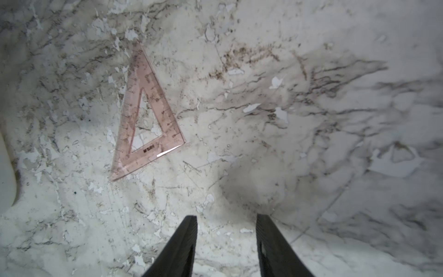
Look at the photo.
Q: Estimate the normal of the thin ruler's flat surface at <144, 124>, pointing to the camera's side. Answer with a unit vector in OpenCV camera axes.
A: [-0.25, 0.12, -0.96]
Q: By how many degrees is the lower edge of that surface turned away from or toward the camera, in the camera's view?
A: 4° away
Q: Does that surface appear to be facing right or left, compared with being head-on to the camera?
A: left
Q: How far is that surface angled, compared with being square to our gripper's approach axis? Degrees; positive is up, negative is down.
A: 20
